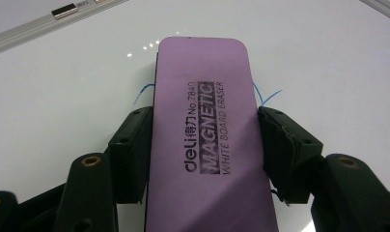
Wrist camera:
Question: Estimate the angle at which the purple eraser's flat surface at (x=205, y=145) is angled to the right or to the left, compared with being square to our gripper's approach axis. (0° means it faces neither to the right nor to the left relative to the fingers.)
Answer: 4 deg right.

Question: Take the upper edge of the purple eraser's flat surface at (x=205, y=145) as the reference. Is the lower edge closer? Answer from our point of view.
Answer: Yep.

